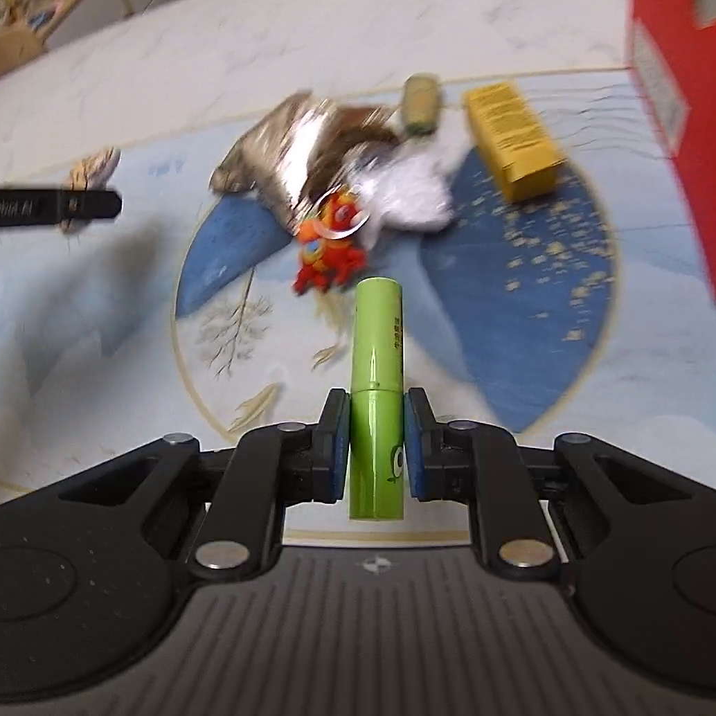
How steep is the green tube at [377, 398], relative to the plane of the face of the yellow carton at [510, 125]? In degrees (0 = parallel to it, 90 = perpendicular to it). 1°
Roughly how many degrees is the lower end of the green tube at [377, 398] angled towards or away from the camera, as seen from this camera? 23° towards
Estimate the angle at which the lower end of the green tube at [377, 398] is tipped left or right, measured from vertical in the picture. 1° left
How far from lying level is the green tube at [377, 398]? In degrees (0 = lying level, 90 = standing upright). 1°
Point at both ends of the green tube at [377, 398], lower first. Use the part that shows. [375, 518] and [379, 277]
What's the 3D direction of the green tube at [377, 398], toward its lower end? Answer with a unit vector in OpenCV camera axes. [-0.03, 0.90, -0.43]
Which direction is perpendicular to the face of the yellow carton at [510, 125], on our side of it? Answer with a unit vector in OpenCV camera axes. [-0.29, -0.40, -0.87]
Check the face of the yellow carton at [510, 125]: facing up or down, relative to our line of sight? Up
